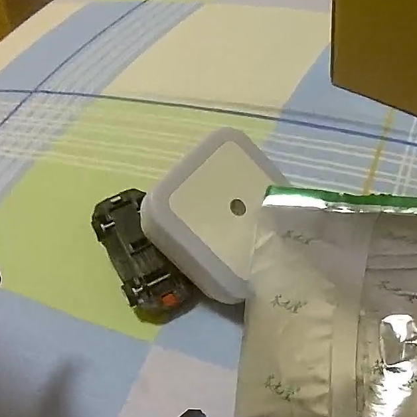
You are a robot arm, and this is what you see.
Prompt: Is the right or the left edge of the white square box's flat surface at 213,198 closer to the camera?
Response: left

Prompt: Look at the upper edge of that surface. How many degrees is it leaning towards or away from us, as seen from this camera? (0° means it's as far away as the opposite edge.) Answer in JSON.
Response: {"direction": "away", "degrees": 25}

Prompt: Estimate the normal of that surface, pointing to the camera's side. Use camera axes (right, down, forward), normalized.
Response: (0.38, -0.37, -0.85)

